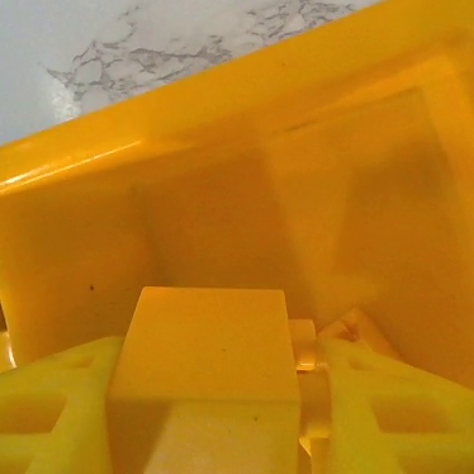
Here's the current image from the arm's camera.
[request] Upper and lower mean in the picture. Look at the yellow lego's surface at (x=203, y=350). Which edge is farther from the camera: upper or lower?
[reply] the upper edge
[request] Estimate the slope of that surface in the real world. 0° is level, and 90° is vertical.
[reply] 68°
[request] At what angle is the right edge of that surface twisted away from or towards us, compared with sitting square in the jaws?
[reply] 0°
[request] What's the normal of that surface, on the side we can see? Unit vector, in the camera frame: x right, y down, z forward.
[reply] (0.02, -0.87, -0.50)
